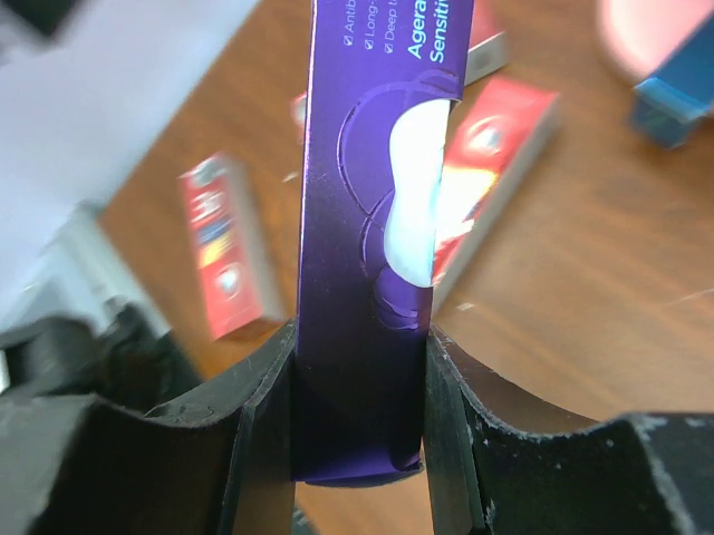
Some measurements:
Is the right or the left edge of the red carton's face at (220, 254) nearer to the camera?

right

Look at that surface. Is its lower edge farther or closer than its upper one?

closer

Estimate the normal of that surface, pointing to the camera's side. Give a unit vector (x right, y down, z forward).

(-0.41, -0.25, -0.88)

